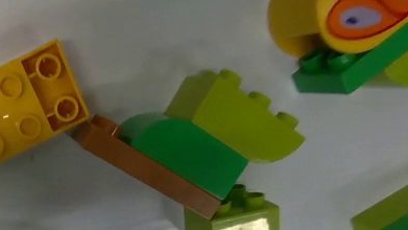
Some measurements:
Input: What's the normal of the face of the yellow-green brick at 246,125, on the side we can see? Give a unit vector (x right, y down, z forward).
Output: x=0.41, y=0.08, z=-0.91
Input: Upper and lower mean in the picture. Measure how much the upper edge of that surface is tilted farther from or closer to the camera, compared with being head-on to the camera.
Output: closer by 8°
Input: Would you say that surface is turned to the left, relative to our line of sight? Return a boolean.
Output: false
